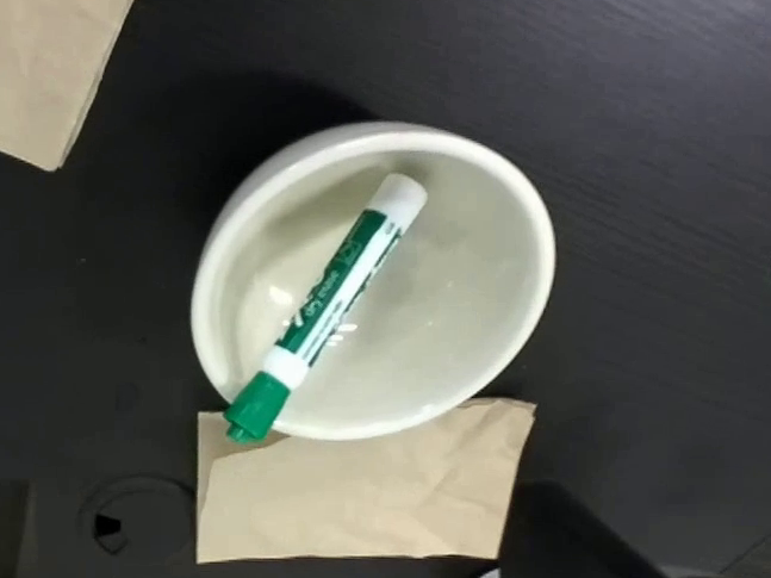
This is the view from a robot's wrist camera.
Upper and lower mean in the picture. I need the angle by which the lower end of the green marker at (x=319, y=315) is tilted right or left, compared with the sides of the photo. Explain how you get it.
Ends: lower (x=235, y=441); upper (x=411, y=178)
Result: Left by 34°.

